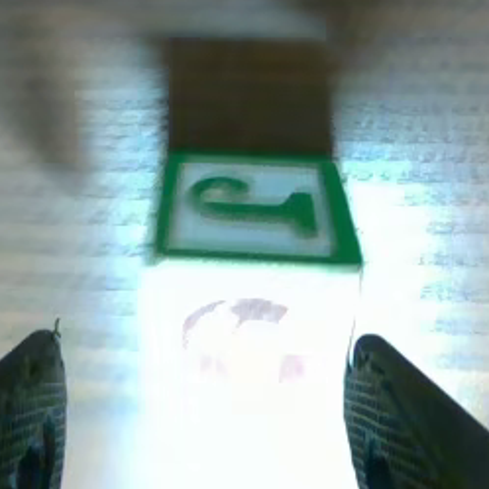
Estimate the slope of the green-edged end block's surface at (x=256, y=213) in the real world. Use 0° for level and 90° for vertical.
89°

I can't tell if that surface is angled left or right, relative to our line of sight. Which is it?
Right

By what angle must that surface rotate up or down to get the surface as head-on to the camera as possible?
Turn it 56° down

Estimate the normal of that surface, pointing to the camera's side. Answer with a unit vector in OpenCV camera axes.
x=0.08, y=-0.79, z=-0.60

